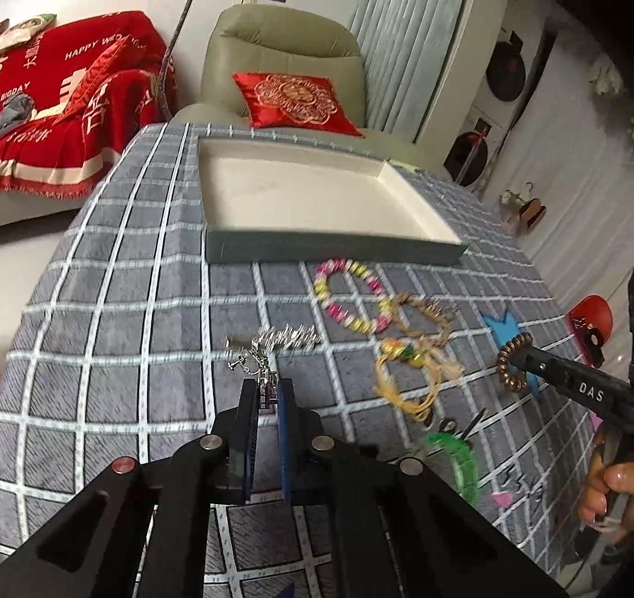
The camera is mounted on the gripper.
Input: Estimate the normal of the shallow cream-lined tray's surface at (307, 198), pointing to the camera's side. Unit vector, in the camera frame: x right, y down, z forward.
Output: x=0.32, y=-0.63, z=-0.71
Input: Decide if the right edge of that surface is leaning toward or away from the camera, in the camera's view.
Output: Away from the camera
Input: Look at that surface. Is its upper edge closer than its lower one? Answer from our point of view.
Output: No
